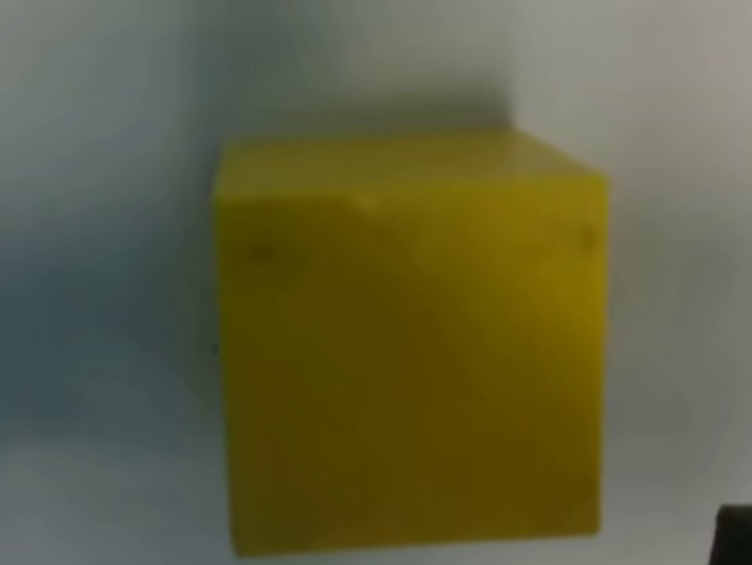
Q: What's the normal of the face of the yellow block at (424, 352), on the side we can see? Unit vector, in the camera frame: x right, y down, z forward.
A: x=0.09, y=0.22, z=-0.97
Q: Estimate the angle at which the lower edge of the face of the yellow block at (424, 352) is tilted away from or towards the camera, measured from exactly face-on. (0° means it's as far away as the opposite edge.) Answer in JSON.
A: {"direction": "away", "degrees": 16}
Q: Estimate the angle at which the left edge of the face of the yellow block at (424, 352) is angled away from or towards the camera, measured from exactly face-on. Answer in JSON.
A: {"direction": "towards", "degrees": 8}
